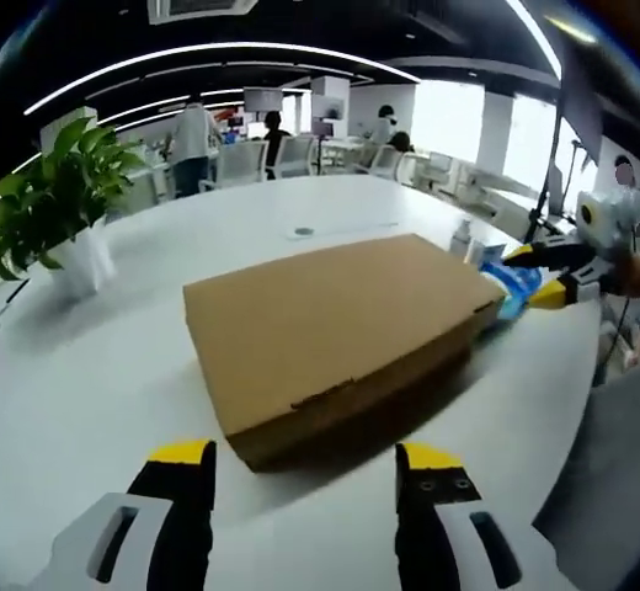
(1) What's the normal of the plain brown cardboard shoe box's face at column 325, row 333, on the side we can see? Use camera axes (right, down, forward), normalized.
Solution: x=0.03, y=-0.80, z=-0.59
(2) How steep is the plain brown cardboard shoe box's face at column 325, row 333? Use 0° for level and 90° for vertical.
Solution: 1°
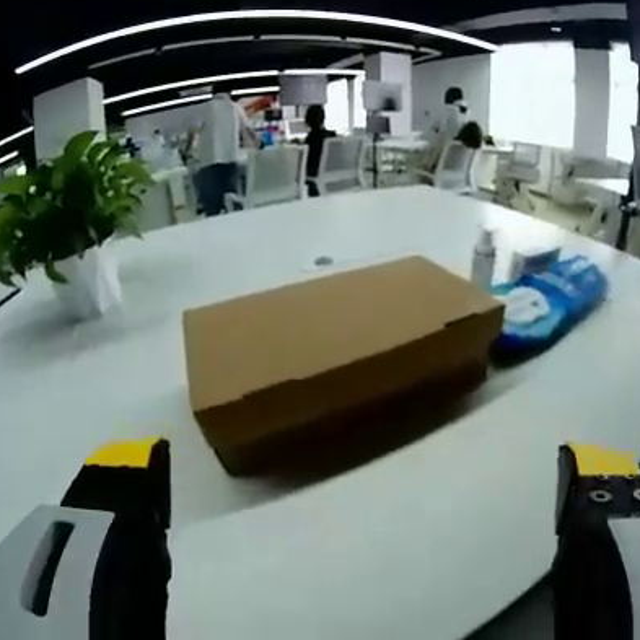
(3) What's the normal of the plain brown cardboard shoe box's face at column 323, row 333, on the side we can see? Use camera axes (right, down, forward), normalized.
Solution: x=-0.09, y=-0.84, z=-0.54
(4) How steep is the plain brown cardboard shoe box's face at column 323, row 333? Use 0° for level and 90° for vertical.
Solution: 0°
